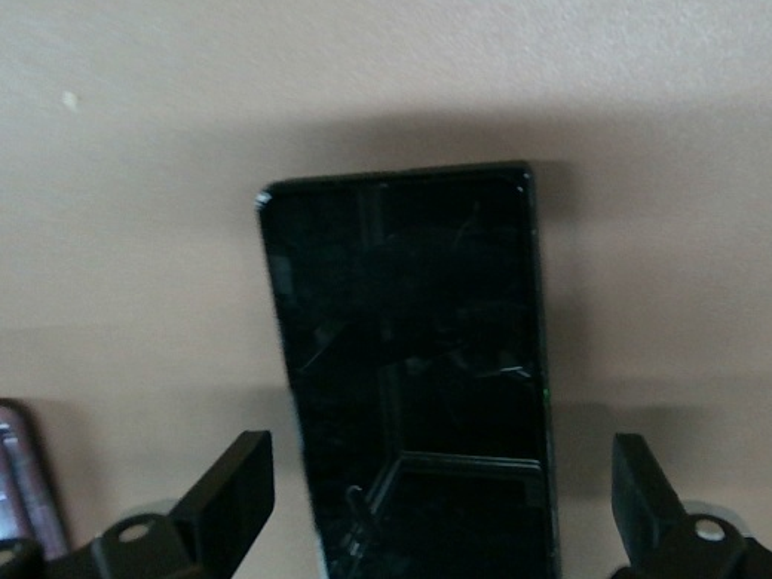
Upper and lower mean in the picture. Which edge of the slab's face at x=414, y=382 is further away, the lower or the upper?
lower
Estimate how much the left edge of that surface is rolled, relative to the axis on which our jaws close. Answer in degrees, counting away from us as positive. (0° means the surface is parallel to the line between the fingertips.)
8
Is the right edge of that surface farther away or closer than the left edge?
closer
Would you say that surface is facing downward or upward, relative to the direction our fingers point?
down
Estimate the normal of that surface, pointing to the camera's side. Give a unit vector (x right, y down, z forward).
[-0.29, 0.34, -0.90]
